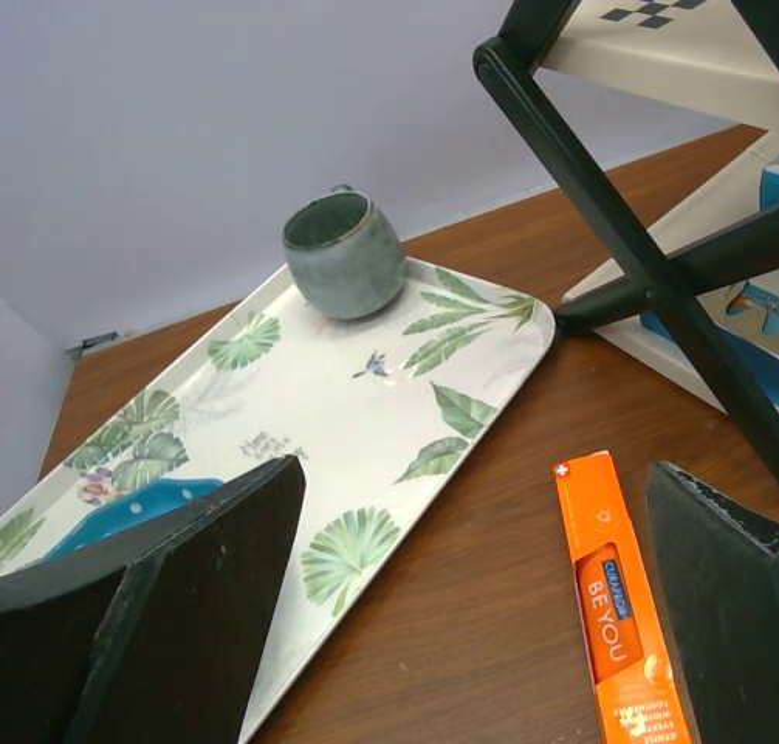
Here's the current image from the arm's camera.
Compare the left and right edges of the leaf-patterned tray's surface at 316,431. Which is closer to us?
The right edge.

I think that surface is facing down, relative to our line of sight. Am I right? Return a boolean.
False

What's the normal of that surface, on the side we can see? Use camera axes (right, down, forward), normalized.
x=-0.36, y=-0.64, z=-0.68

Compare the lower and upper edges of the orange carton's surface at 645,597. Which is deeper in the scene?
The upper edge.

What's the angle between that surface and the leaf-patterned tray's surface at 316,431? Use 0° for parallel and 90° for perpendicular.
2 deg.

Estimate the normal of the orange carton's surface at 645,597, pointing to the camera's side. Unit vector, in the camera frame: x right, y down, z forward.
x=-0.36, y=-0.61, z=-0.71

